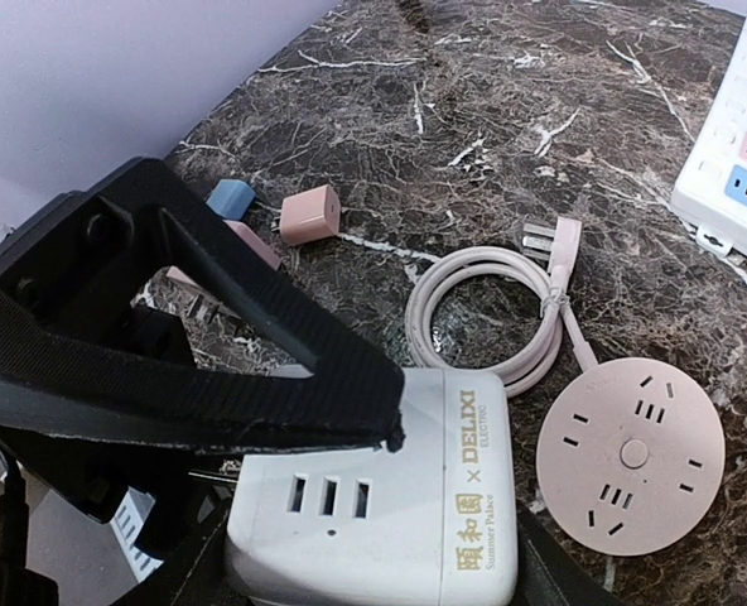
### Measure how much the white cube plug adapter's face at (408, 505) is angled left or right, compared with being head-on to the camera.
Left by 1°.

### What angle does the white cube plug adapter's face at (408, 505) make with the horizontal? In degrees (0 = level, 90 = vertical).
22°.

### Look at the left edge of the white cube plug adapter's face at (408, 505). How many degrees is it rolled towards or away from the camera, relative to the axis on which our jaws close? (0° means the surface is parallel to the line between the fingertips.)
Away by 5°.

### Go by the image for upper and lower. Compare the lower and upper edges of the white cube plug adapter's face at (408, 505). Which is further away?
Upper.

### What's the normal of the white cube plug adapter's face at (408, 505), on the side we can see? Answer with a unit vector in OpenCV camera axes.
[-0.09, -0.69, -0.71]

